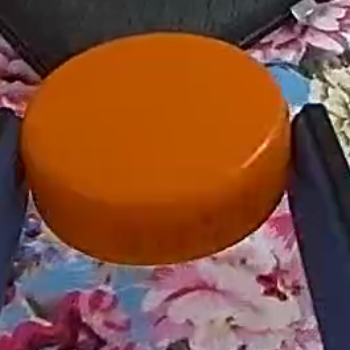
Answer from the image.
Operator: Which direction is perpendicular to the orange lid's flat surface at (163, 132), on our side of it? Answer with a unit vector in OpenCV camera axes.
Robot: [0.02, -0.68, -0.73]
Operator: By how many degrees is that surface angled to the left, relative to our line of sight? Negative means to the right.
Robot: -1
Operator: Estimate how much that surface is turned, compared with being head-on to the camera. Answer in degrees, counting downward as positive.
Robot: -46
